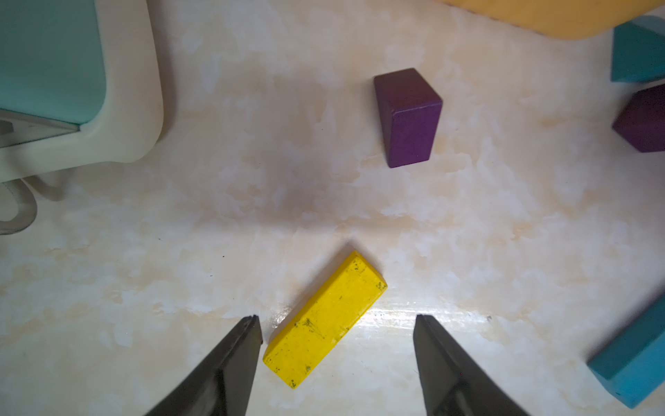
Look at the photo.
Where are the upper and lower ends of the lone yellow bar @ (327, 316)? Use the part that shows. (372, 265) and (274, 378)
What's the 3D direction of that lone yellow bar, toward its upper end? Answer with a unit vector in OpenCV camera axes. [0.67, -0.74, -0.07]
